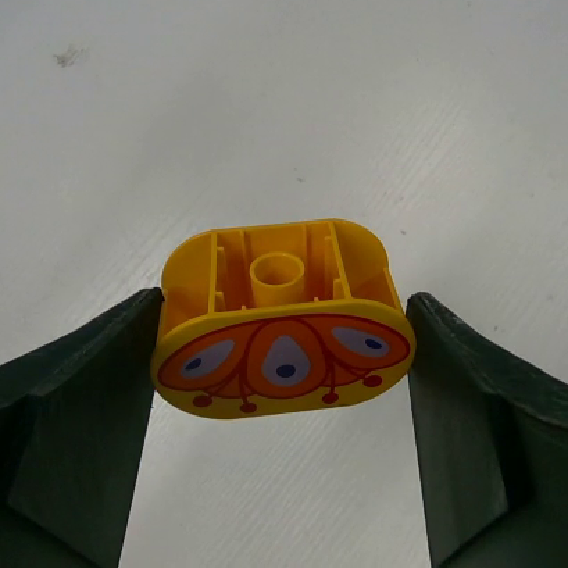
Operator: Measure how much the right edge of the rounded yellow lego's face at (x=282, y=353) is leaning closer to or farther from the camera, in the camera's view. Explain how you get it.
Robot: Normal (right, down, forward): x=0.10, y=0.69, z=-0.72
Result: 9 degrees farther
